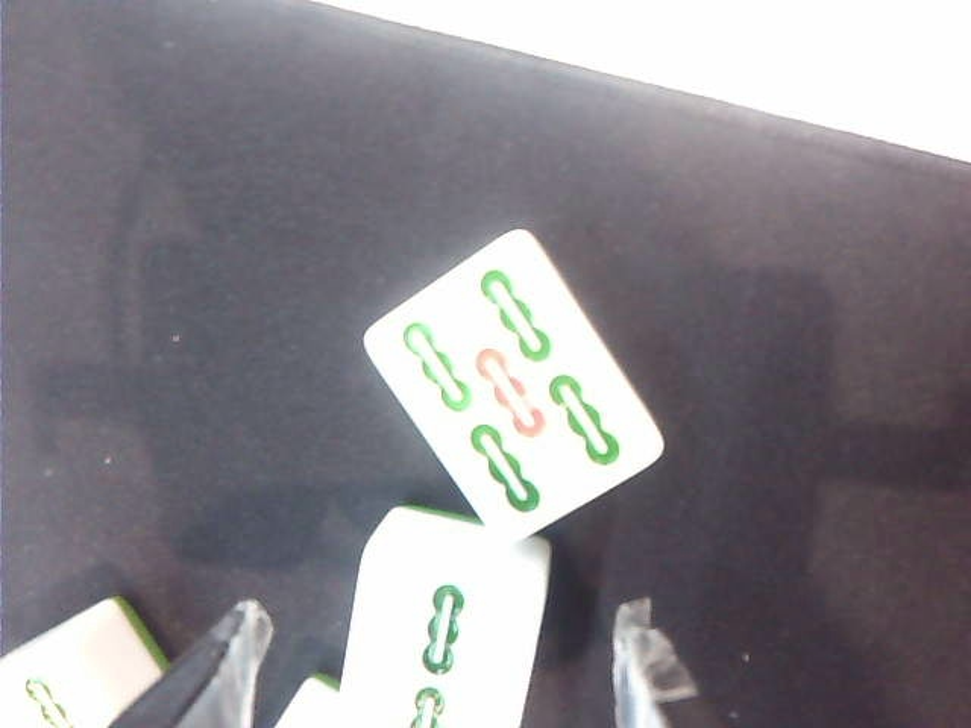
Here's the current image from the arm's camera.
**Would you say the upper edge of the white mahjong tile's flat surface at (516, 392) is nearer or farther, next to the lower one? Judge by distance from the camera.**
nearer

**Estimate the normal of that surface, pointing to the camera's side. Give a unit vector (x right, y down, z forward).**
(-0.14, 0.17, -0.98)

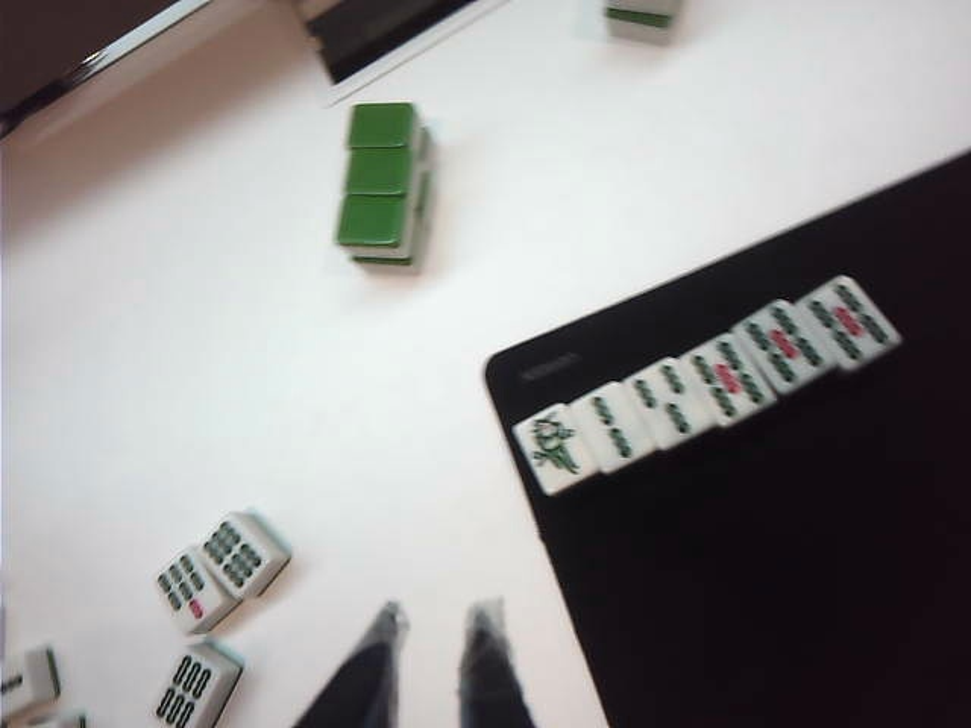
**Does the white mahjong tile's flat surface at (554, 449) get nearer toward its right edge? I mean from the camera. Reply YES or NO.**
YES

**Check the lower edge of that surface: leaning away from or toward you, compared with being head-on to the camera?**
toward

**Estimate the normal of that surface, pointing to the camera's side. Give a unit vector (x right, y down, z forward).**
(-0.26, -0.27, -0.93)

